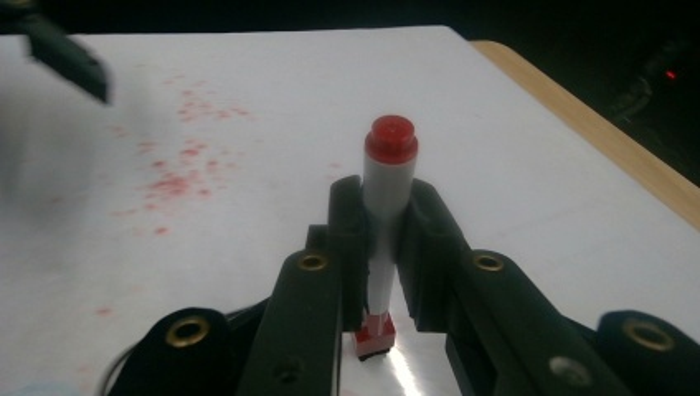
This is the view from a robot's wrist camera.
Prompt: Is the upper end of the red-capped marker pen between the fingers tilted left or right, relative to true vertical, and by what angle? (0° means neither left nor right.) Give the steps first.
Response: Ends: upper (390,115); lower (378,359)
Axis, lower to upper (right, down, forward): x=-0.02, y=-0.78, z=-0.62
Up: x=0.16, y=-0.66, z=-0.73
Result: 14° left

